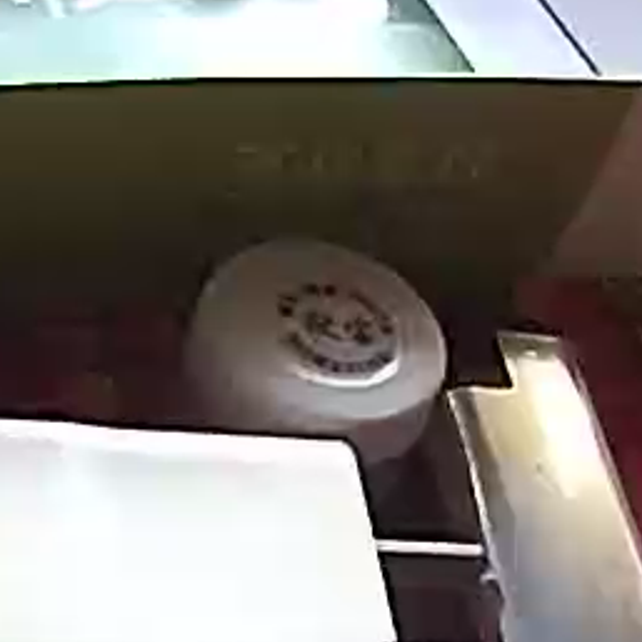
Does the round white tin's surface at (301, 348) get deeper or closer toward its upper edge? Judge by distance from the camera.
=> Deeper
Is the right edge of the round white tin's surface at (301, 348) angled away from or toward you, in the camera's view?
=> Away
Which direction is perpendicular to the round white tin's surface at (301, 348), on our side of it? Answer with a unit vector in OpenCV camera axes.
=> x=0.26, y=-0.69, z=-0.68
